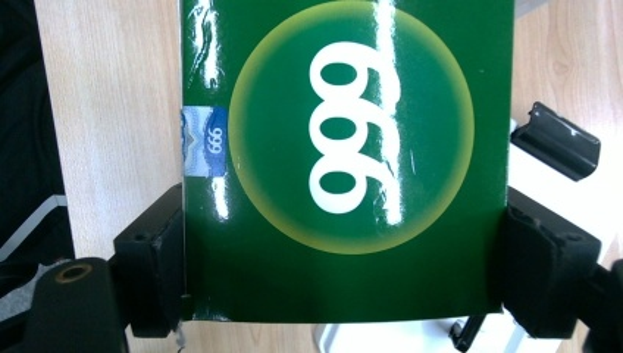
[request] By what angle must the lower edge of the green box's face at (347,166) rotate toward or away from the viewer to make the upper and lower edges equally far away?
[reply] turn it toward the viewer by 3 deg
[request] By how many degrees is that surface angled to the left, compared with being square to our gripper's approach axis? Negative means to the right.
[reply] -1
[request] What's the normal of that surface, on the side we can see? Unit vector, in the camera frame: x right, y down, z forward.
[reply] [0.03, 0.09, -1.00]
